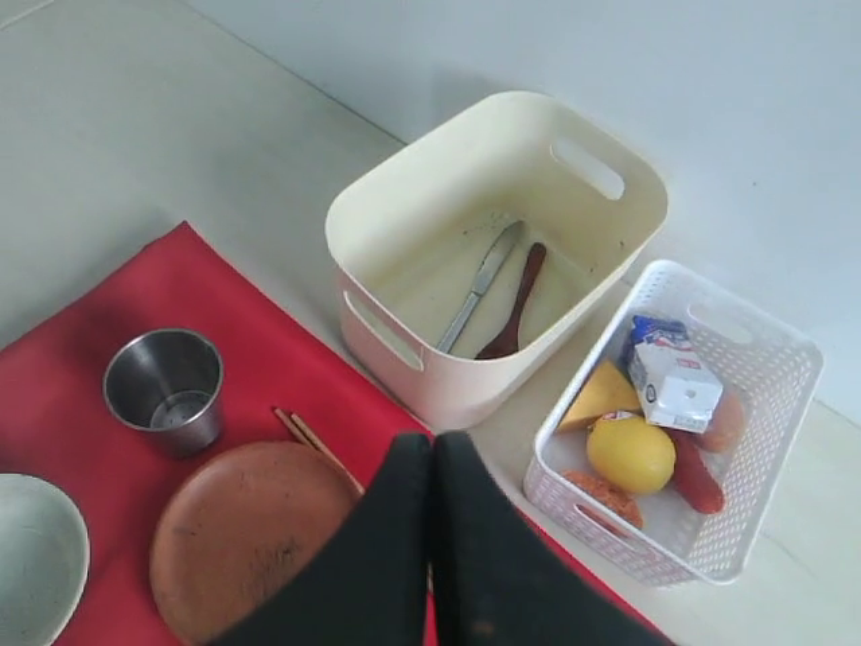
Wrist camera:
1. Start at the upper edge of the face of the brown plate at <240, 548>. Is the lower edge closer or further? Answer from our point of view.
Closer.
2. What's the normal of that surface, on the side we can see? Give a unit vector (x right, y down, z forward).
[0.09, -0.49, -0.87]
